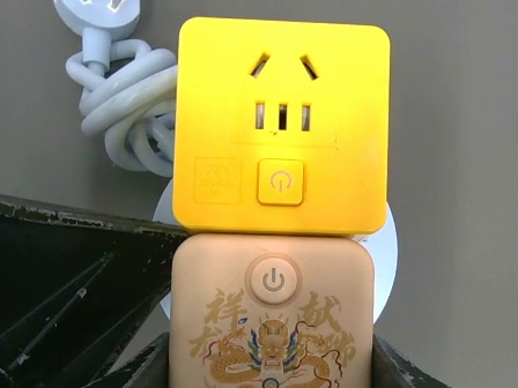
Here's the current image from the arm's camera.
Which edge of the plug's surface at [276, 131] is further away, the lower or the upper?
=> the upper edge
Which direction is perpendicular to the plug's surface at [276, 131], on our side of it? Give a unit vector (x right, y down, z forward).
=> x=-0.02, y=-0.21, z=-0.98
